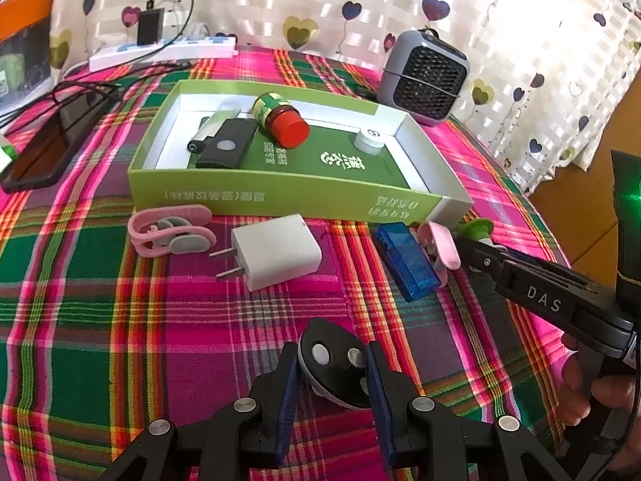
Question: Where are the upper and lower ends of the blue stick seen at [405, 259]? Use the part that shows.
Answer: [382, 222] and [426, 296]

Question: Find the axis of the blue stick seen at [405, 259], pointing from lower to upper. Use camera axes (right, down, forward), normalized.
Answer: [-0.38, -0.78, 0.50]

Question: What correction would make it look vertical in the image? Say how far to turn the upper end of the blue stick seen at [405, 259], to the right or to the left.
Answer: turn it to the right by 31°

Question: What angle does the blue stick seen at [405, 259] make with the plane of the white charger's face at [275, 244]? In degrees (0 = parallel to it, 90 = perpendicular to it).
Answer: 2°

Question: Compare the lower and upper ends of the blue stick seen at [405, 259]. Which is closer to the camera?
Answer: the lower end

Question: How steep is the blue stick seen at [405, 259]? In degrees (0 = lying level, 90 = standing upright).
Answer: 1°

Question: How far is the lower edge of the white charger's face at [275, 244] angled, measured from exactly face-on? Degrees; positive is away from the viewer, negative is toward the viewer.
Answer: -35

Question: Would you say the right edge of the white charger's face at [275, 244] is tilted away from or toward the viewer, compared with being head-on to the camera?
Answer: away from the viewer

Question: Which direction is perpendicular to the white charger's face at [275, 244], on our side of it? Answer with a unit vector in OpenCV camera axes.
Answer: [0.25, -0.58, -0.77]

